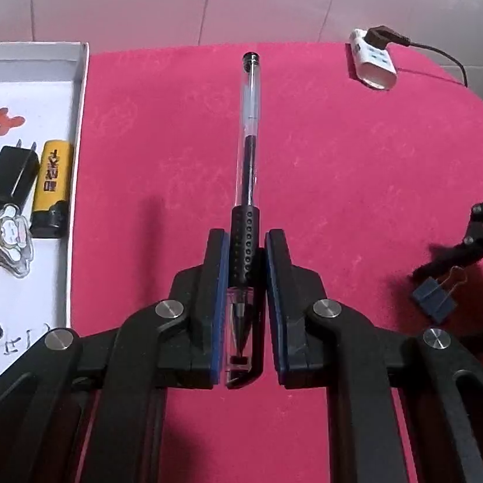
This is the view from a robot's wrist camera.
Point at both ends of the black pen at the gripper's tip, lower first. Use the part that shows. (237,379) and (252,52)
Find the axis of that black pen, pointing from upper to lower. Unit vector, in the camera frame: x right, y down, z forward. [-0.05, 0.90, -0.43]
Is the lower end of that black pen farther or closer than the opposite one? Closer.
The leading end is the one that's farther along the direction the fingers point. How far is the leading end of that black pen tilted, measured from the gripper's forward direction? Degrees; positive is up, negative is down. 35
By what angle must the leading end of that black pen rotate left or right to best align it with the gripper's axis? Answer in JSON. {"turn": "left", "degrees": 3}
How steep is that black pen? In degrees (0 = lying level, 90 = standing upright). 8 degrees.
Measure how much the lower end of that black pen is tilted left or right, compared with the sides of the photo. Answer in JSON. {"direction": "left", "degrees": 3}
